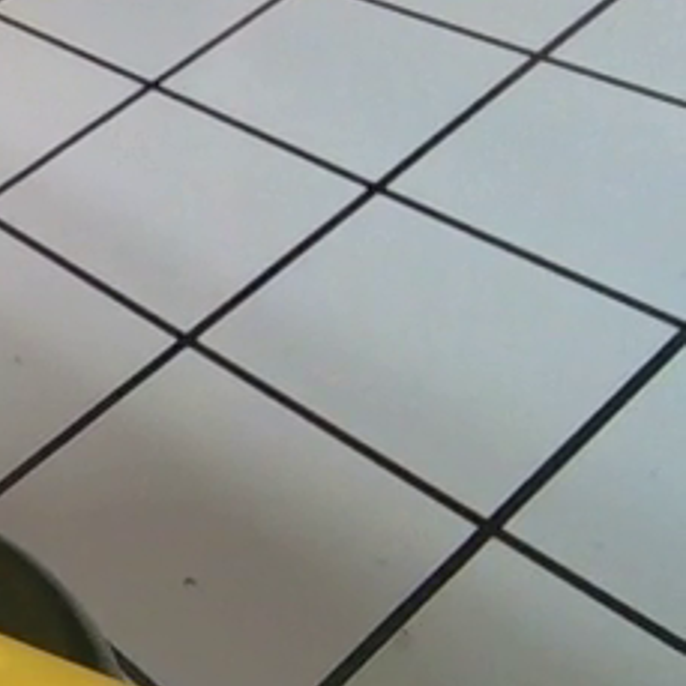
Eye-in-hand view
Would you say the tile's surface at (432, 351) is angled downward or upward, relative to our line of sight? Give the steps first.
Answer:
Normal (right, down, forward): [0.12, -0.68, -0.73]
Result: Up
